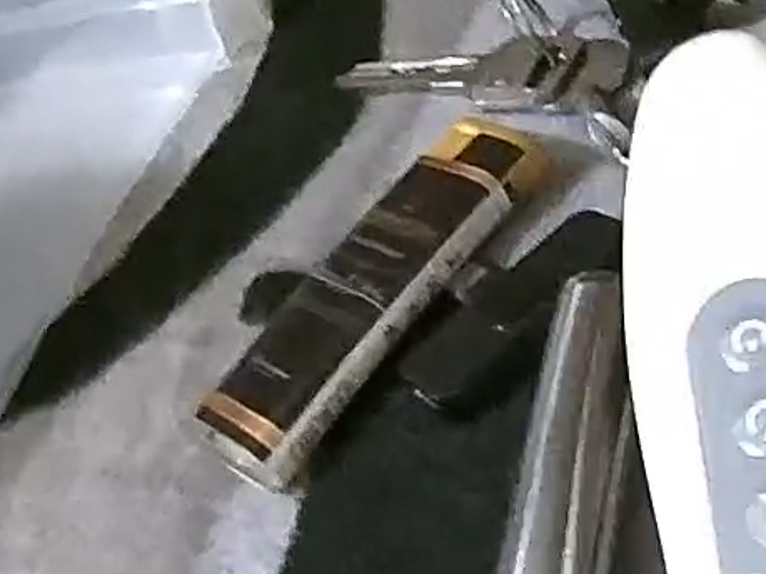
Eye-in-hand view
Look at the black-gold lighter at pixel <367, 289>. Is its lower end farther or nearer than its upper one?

Nearer.

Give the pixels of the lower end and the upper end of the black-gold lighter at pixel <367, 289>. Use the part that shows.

<228, 462> and <518, 125>

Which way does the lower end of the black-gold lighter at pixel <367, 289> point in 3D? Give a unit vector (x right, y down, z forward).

[-0.63, 0.70, -0.34]

